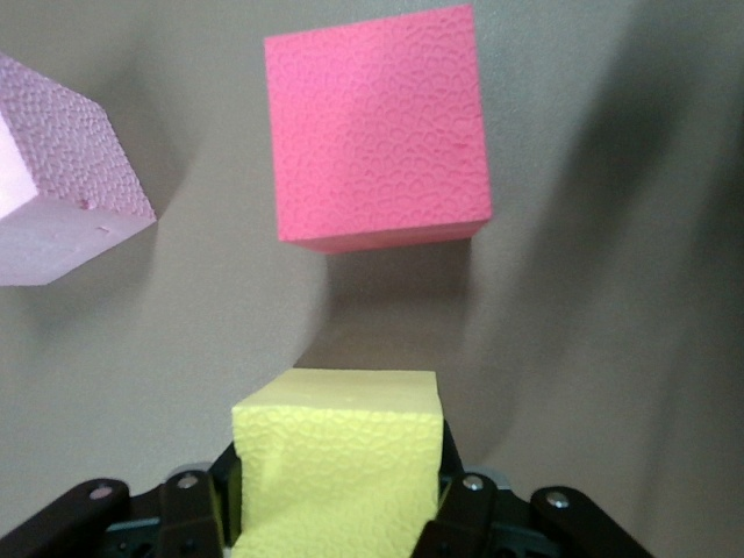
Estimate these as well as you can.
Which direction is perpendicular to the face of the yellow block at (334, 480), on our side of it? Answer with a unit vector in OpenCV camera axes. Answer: [-0.09, 0.00, -1.00]
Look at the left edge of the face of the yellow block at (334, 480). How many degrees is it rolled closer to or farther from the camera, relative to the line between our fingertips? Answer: farther from the camera by 5°
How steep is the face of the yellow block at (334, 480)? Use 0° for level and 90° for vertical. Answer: 3°
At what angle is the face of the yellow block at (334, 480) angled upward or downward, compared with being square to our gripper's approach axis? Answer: upward by 4°
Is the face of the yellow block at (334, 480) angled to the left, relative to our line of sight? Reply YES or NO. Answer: YES
